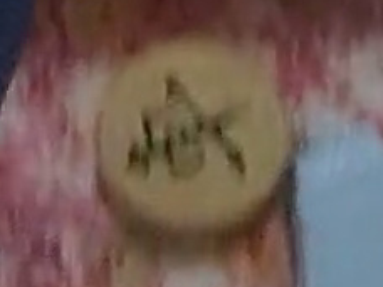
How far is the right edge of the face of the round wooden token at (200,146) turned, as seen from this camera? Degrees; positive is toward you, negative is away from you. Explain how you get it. Normal (right, down, forward): (0.03, -0.09, -0.99)
Result: -2
